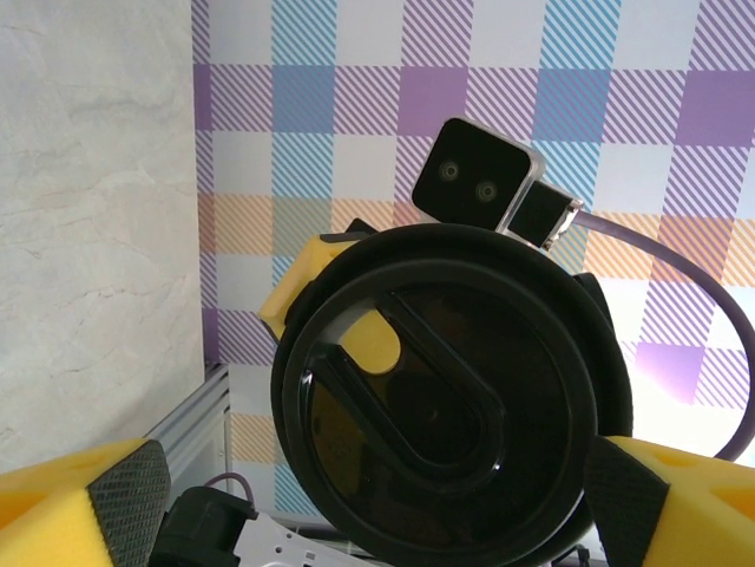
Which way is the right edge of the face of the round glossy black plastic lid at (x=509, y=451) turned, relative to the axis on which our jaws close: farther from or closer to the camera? closer
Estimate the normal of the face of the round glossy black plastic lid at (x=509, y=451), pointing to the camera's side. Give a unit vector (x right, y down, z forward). x=-0.30, y=-0.03, z=-0.95
